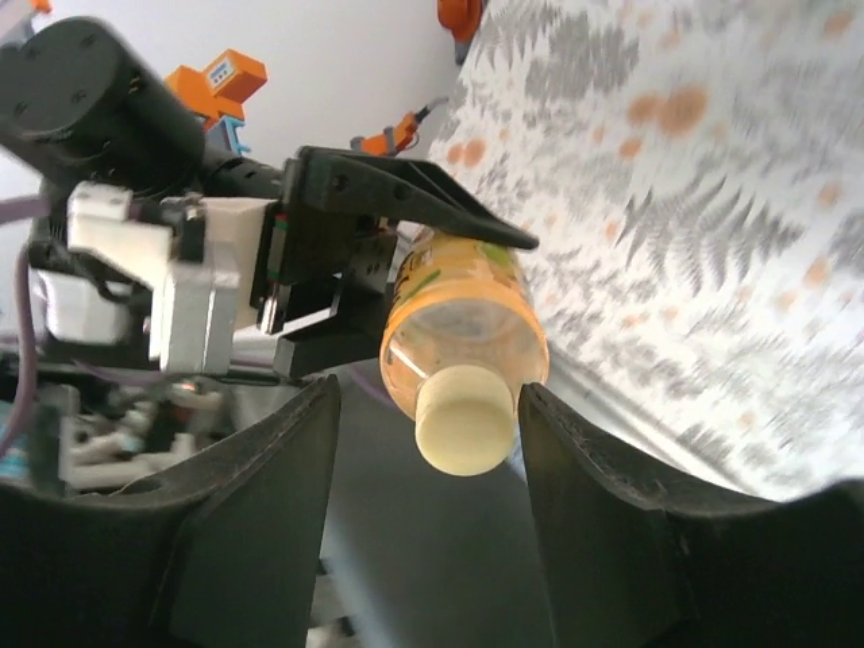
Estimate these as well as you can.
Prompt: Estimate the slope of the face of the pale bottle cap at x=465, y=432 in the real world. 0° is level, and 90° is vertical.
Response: 48°.

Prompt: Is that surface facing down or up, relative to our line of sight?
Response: Down.

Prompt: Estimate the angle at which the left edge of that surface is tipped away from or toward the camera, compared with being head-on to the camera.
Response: Away by 3°.

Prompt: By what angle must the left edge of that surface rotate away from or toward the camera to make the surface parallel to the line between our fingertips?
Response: Turn it toward the camera by 6°.

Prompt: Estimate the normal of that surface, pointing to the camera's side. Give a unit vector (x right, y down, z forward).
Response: x=-0.11, y=0.18, z=-0.98

